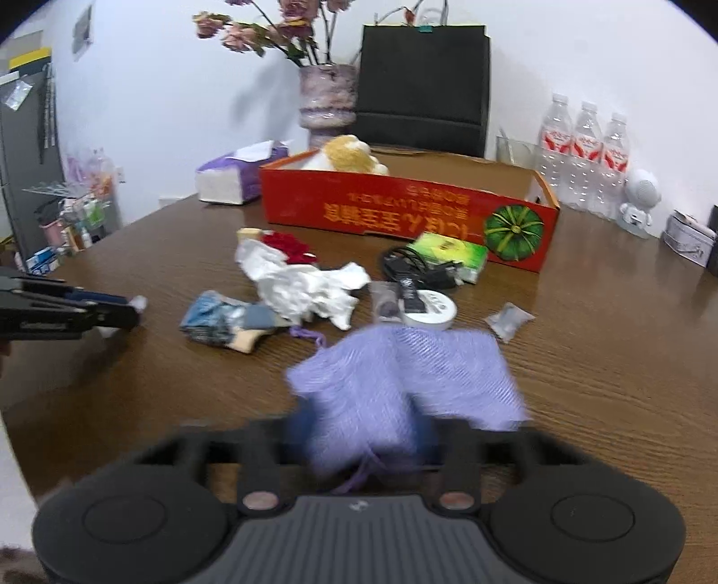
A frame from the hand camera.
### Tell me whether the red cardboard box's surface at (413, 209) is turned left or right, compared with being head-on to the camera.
left

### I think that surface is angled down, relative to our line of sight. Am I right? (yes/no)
yes

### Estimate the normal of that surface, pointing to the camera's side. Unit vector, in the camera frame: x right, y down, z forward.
(-0.38, 0.53, -0.76)

